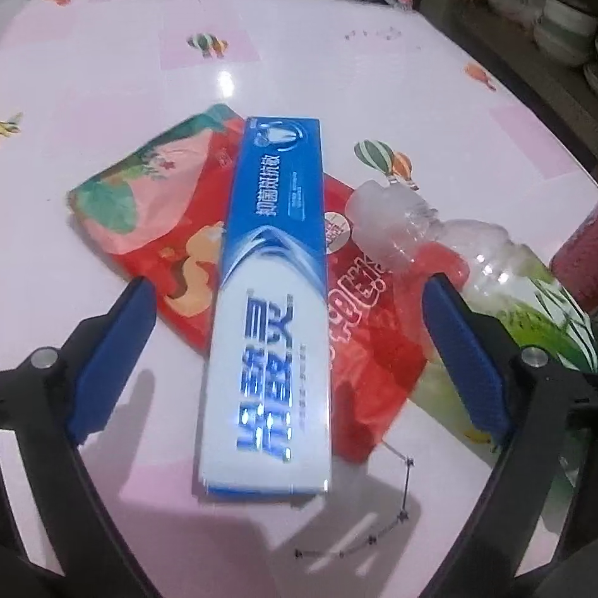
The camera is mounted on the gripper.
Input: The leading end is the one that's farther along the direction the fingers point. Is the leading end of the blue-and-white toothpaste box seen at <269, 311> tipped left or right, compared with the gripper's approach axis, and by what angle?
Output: Right by 2°
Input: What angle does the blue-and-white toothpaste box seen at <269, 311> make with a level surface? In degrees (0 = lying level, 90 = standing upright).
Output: 1°
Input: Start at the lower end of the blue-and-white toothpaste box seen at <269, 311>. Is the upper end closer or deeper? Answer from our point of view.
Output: Deeper
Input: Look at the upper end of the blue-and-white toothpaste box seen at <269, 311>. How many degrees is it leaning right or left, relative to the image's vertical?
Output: Right by 3°
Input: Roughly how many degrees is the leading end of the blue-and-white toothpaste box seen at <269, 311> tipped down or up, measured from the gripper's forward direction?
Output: Up by 30°
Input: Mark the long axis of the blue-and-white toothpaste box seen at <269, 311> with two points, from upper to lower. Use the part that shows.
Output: <281, 115> and <260, 502>
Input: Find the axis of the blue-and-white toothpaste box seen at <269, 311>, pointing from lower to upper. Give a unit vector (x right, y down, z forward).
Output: (0.01, -0.89, 0.46)
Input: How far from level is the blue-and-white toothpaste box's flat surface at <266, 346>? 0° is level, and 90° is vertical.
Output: 2°
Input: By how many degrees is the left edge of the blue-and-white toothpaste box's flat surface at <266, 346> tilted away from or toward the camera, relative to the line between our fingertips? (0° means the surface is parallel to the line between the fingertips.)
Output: Toward the camera by 4°
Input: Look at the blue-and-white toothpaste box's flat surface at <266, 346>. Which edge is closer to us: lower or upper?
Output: The lower edge
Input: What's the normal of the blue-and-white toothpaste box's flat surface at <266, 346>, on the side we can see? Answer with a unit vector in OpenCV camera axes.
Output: (0.11, -0.46, -0.88)
